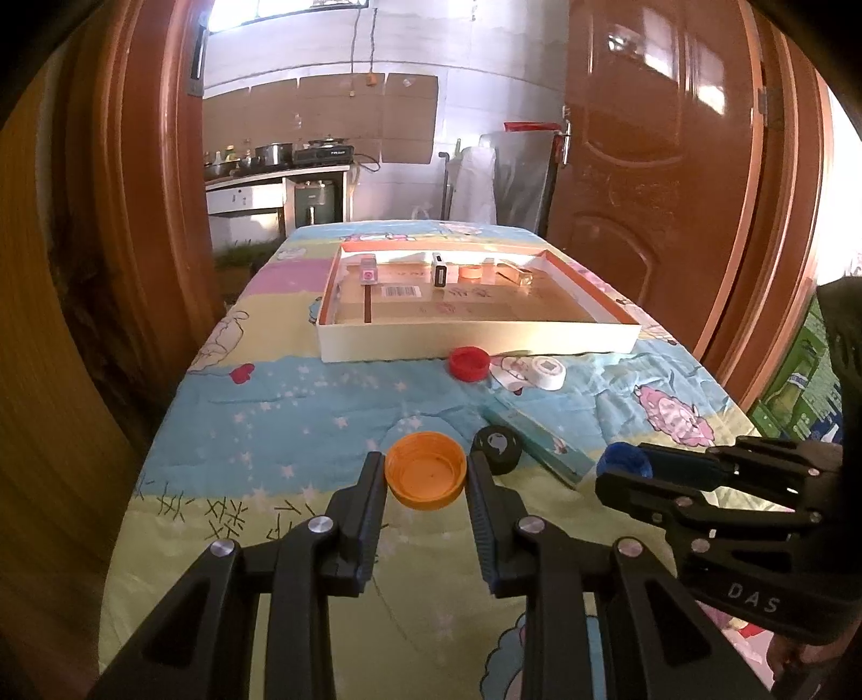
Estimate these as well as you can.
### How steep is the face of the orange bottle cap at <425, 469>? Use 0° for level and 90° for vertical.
22 degrees

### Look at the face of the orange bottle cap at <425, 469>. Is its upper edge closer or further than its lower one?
Further

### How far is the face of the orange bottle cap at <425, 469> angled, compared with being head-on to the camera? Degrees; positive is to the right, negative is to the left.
6

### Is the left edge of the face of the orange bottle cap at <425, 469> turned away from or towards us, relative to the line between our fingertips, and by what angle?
5 degrees towards

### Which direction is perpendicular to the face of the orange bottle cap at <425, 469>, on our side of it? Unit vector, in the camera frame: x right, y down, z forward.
[0.11, -0.56, -0.82]

